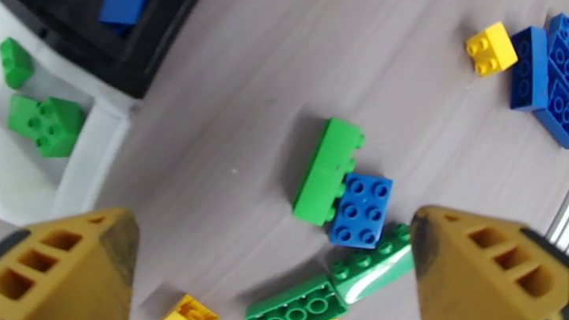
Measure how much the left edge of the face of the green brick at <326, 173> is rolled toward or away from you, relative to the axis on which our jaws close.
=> Away by 4 degrees
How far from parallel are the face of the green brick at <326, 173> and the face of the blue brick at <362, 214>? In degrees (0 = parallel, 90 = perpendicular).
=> 0 degrees
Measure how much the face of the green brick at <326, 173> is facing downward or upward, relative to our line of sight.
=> Down by 7 degrees
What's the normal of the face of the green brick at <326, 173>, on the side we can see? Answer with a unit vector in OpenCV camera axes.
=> x=0.00, y=0.08, z=-1.00
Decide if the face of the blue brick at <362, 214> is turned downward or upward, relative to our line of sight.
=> Down
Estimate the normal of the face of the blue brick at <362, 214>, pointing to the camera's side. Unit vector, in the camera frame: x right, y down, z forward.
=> x=-0.01, y=0.08, z=-1.00
